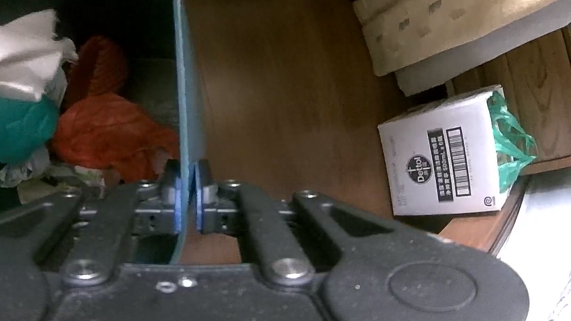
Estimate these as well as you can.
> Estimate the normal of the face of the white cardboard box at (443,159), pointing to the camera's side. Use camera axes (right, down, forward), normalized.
x=-0.74, y=0.22, z=-0.64
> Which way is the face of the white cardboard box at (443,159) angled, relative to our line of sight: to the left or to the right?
Left.
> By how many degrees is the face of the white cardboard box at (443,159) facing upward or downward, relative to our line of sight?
16 degrees down.
